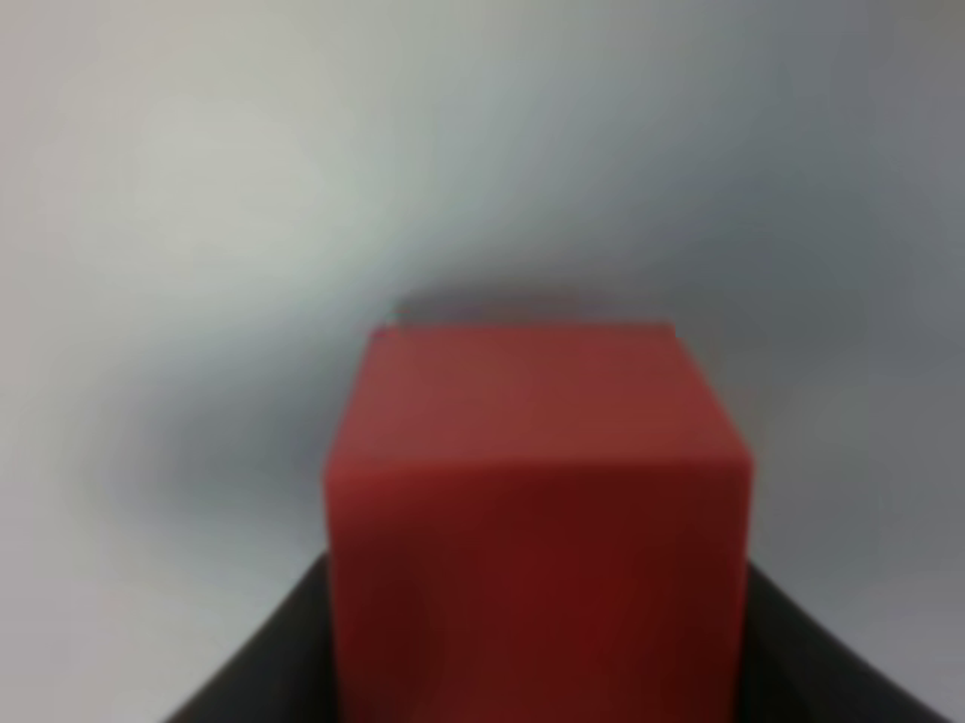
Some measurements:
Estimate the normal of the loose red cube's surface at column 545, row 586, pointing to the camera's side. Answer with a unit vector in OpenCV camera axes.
x=0.04, y=0.31, z=-0.95
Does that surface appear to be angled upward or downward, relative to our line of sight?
Downward
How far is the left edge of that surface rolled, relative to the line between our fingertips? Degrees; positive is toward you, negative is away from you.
1
